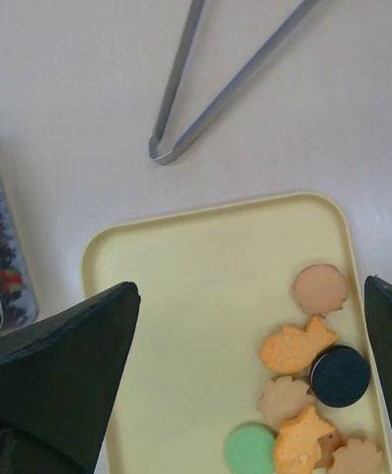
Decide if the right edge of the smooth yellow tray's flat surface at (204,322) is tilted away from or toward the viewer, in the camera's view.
Toward.
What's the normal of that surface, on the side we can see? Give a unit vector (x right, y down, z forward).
x=-0.20, y=-0.10, z=-0.98
